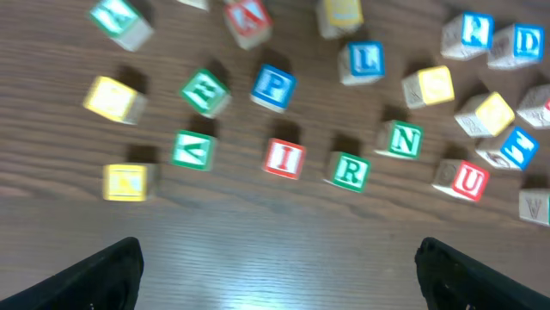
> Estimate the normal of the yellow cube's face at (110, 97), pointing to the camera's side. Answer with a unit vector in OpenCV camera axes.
x=0.09, y=0.05, z=-1.00
